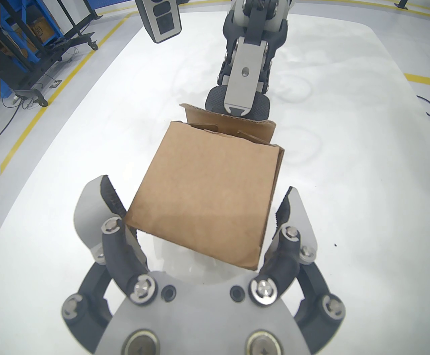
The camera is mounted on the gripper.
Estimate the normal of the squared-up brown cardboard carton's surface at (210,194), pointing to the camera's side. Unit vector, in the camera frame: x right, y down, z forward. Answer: [0.05, -0.46, -0.89]
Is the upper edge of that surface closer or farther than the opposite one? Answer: farther
